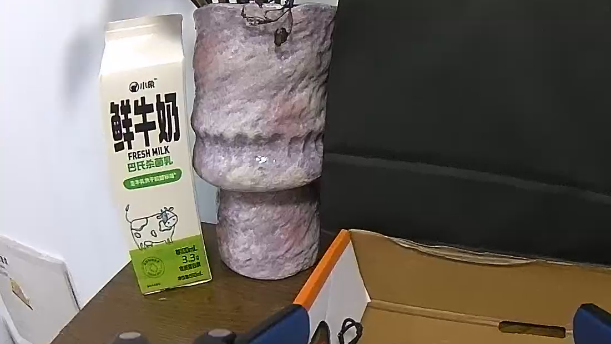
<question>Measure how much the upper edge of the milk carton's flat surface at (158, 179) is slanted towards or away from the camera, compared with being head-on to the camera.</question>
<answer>19 degrees towards the camera</answer>
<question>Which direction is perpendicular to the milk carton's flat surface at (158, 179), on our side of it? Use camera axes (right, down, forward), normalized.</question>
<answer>x=0.32, y=0.31, z=-0.89</answer>
